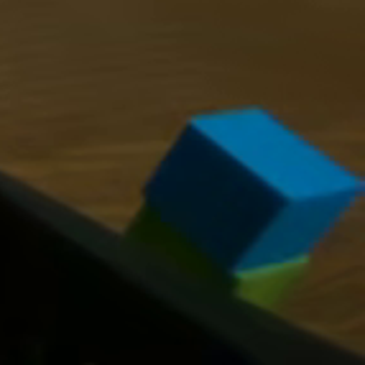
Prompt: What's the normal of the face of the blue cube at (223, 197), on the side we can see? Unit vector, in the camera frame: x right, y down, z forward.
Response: (-0.67, 0.17, -0.72)

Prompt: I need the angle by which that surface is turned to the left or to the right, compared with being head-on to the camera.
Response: 41° to the left

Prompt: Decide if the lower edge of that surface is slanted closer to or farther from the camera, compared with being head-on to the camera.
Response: farther from the camera

